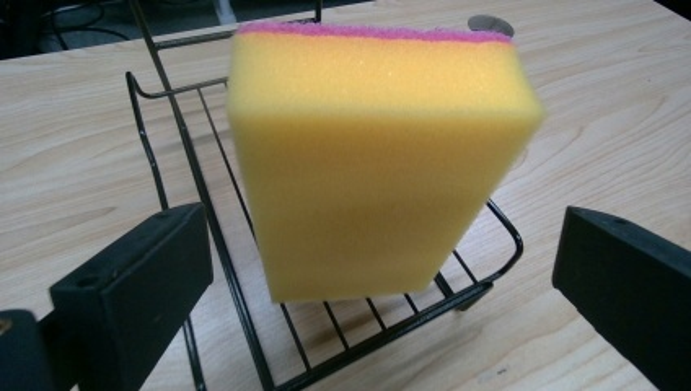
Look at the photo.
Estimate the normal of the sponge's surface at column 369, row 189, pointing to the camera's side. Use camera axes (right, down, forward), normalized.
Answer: x=0.10, y=0.80, z=-0.59
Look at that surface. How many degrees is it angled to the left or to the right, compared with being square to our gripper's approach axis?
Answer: 7 degrees right
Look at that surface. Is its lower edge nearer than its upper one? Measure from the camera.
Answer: no
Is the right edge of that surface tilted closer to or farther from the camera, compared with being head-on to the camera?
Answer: farther
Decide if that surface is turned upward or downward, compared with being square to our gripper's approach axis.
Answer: down
